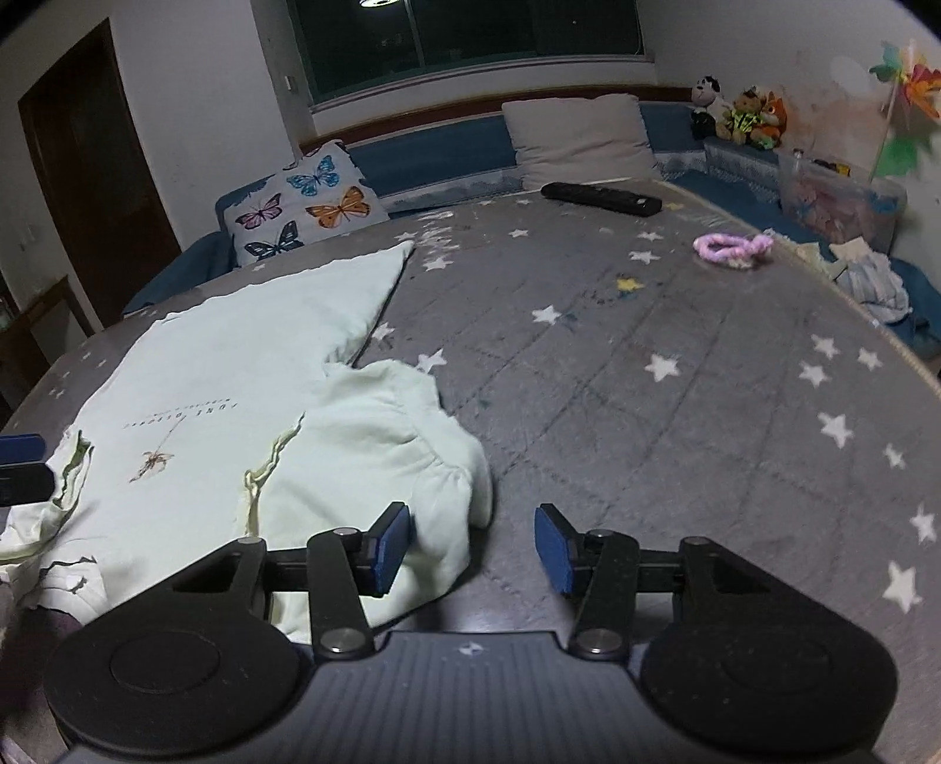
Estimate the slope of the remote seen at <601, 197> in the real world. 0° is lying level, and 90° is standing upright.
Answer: 0°.
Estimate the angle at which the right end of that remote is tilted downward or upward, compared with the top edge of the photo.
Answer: Down by 11°.
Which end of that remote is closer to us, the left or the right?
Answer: Right.
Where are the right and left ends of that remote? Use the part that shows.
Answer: <661, 210> and <541, 188>
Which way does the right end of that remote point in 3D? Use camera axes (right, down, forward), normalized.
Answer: [0.58, 0.41, -0.70]
